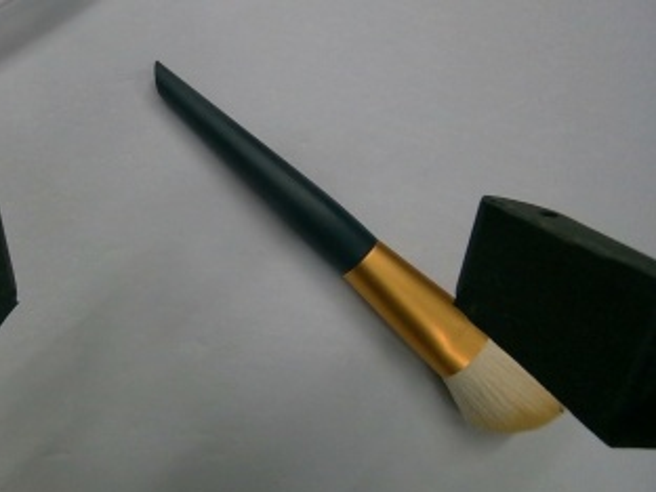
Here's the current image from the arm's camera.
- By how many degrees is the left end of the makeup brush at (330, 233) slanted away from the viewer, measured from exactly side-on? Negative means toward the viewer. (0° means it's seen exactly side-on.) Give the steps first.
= Ends: left (151, 70); right (542, 427)
Axis, right to left (right, down, forward): [-0.73, -0.69, -0.02]
Result: -1
